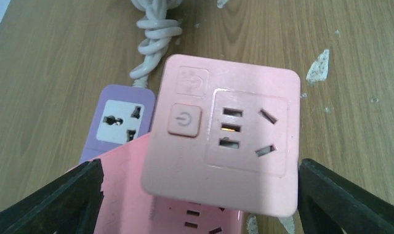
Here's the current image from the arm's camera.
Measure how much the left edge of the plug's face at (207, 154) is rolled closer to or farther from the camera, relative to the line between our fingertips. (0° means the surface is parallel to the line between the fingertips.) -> 2 deg farther
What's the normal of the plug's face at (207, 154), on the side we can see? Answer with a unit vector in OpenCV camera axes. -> (-0.04, -0.22, -0.97)
